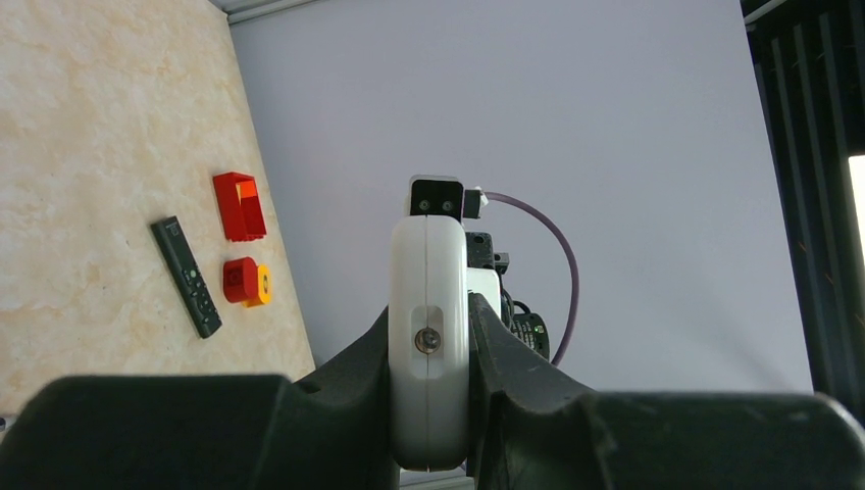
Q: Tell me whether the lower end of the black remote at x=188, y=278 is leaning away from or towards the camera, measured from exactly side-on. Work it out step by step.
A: Ends: lower x=213, y=334; upper x=162, y=219
Axis, upper to lower (right, down, forward): (0.24, 0.92, 0.31)
Result: Away from the camera.
